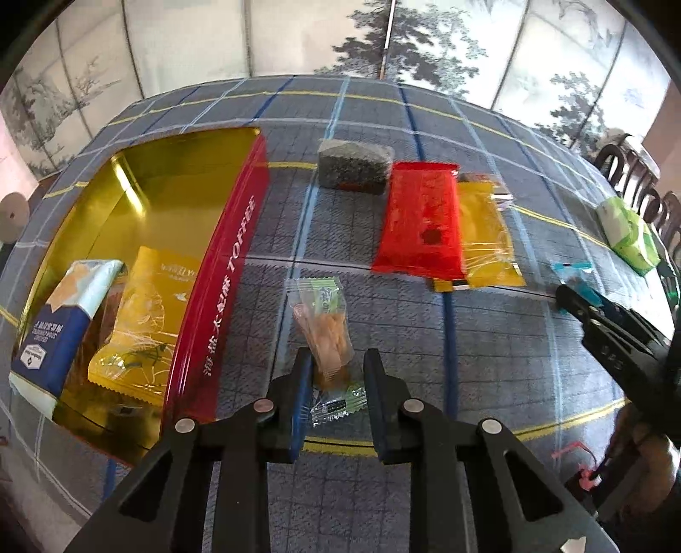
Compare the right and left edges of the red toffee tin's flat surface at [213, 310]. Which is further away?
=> The right edge.
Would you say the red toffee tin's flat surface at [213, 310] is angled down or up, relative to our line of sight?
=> Down.
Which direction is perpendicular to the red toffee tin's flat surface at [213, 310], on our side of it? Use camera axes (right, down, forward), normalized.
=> (1.00, 0.08, 0.04)
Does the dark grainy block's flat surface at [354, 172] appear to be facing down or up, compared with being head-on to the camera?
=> Down.
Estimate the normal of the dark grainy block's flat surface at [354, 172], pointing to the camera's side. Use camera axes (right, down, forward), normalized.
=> (-0.11, 0.82, -0.57)
